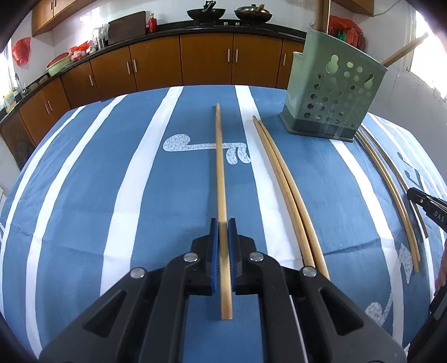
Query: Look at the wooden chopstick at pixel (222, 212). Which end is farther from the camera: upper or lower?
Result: upper
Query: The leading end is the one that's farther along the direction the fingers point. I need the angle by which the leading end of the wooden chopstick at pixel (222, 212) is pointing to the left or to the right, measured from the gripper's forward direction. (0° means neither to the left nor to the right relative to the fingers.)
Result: left by 3°
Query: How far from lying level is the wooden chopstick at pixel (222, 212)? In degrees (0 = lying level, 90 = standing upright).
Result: 1°
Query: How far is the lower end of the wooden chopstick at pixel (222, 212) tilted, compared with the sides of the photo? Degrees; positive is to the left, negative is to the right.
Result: -3
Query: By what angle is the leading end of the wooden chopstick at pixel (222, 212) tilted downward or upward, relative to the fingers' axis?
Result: up by 36°
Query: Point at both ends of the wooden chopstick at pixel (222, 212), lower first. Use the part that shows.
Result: (227, 319) and (217, 103)
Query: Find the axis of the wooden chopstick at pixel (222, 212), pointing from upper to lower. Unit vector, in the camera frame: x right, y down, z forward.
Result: [0.05, 0.77, -0.63]
